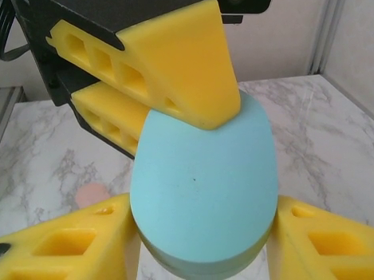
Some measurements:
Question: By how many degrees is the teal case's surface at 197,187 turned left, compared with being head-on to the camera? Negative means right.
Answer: 1

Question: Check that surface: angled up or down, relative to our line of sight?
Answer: Up.

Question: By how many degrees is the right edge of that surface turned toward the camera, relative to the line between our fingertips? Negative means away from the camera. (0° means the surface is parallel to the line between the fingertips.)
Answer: 0

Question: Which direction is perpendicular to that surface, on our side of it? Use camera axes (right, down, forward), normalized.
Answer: [-0.05, -0.55, -0.83]

